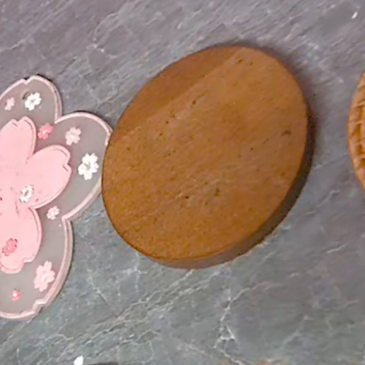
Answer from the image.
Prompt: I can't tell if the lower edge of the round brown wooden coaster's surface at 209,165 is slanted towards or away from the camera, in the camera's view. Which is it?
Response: towards

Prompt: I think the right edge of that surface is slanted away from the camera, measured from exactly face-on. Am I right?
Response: no

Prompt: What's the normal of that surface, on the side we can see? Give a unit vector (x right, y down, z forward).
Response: (-0.44, -0.42, -0.79)

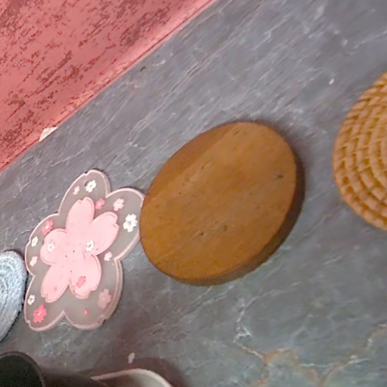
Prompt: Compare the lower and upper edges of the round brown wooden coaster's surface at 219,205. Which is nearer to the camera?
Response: lower

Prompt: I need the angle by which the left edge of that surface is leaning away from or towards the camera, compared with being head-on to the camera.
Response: away by 33 deg

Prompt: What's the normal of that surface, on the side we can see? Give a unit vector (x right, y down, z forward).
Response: (-0.53, -0.44, -0.72)

